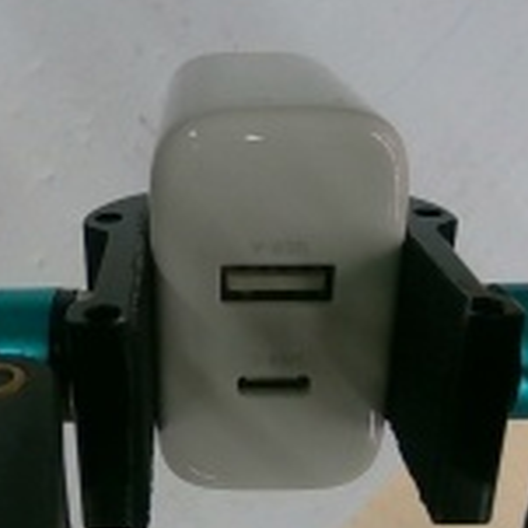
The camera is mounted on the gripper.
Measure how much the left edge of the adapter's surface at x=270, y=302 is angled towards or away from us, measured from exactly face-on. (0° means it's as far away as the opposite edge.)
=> 7 deg towards us.
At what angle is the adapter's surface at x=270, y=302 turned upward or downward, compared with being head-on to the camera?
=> 22 deg downward.
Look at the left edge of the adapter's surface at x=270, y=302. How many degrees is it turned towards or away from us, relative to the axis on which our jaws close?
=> 1 deg towards us.
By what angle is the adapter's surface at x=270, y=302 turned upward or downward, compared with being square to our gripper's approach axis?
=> 0 deg.
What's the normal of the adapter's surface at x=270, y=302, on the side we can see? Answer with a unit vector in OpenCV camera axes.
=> [0.11, 0.32, -0.94]
